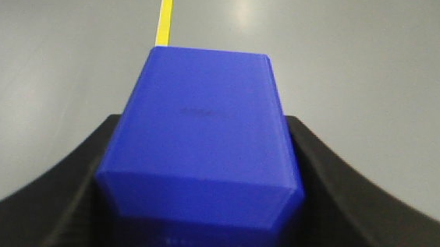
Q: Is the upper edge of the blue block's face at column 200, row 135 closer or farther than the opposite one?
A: Farther
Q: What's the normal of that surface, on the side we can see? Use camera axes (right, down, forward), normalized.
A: (0.07, -0.77, -0.63)
